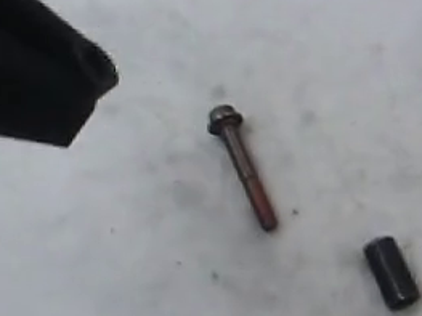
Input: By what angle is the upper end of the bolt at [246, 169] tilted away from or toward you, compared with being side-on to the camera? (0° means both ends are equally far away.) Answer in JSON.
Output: {"direction": "away", "degrees": 25}
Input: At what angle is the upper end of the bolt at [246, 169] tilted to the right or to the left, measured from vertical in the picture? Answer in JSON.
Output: {"direction": "left", "degrees": 24}
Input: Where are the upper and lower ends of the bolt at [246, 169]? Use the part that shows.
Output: [217, 106] and [273, 230]
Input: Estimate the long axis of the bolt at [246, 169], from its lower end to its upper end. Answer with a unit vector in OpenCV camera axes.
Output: x=-0.35, y=-0.82, z=0.45
